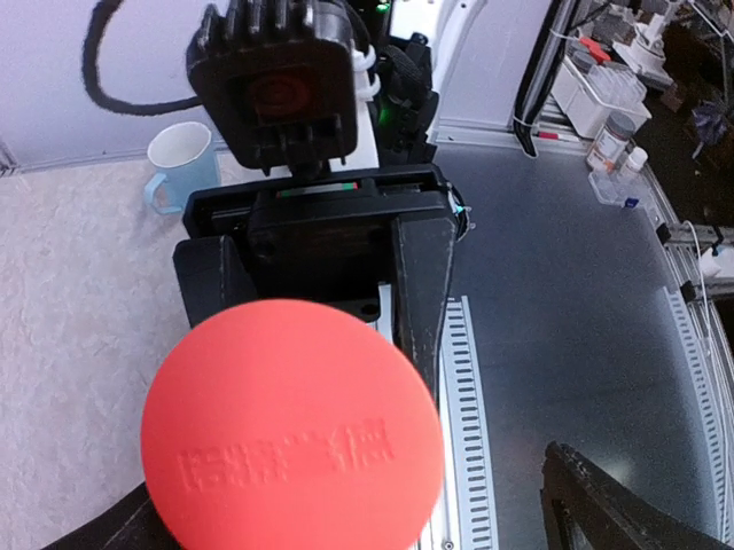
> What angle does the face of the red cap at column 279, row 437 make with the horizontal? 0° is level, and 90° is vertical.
13°
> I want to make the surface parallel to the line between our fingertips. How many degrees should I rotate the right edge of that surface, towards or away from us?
turn it away from us by 2°
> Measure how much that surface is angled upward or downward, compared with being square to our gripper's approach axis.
upward by 45°
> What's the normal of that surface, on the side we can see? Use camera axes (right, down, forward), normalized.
[-0.05, -0.33, -0.94]
